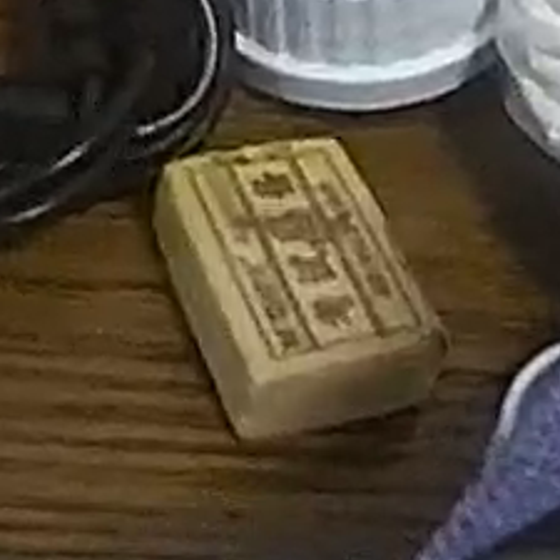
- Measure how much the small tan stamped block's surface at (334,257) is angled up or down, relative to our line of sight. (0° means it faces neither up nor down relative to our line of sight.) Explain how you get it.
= Normal (right, down, forward): [0.17, -0.63, -0.75]
Result: 41° up
